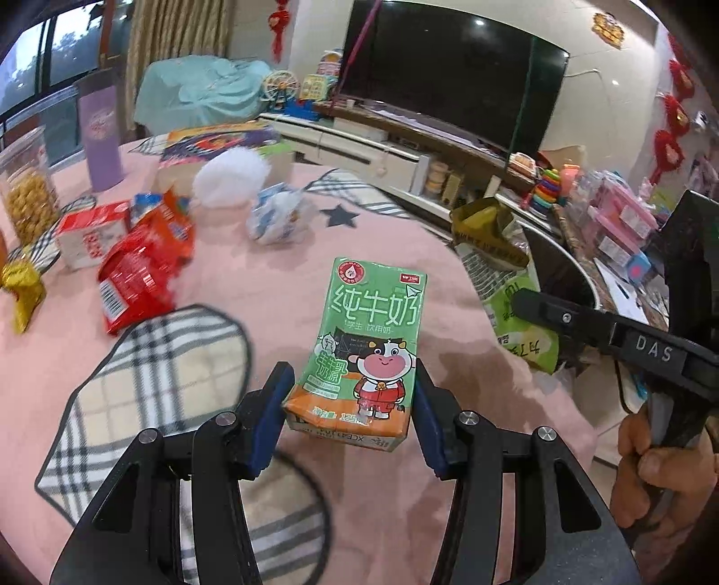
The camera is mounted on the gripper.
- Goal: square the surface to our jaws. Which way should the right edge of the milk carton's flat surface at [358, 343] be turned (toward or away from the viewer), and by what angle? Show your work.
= Normal (right, down, forward): [0.09, -0.58, -0.81]
Line between the fingertips: [1.00, 0.01, 0.06]
Result: Turn it 2° toward the viewer
